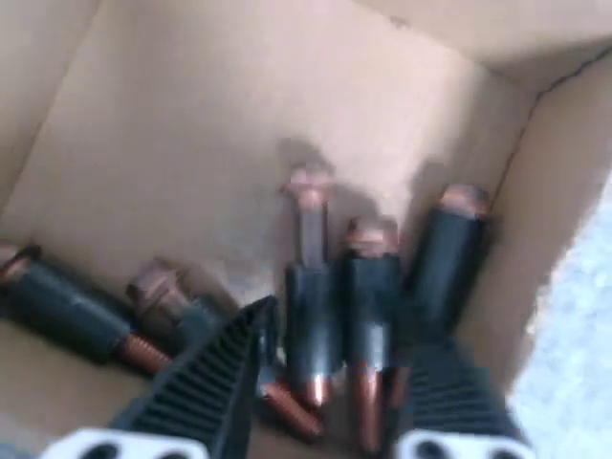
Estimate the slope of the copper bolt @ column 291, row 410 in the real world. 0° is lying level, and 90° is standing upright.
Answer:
11°
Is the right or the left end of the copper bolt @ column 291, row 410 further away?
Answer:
right
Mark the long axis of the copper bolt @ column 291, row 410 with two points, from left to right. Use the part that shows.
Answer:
column 263, row 385 and column 320, row 436
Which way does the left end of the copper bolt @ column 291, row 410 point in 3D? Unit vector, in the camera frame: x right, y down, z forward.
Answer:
(-0.68, -0.71, -0.20)
